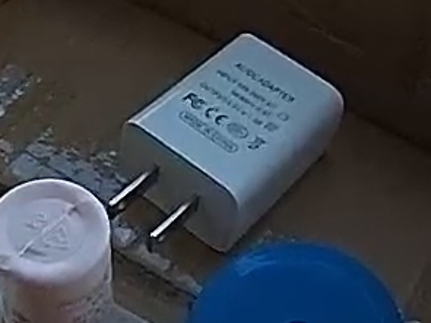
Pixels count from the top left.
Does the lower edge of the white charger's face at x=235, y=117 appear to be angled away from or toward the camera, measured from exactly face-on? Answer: toward
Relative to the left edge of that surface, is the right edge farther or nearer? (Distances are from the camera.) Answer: farther
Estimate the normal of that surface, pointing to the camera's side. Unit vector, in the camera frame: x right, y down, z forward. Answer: (0.12, -0.64, -0.75)
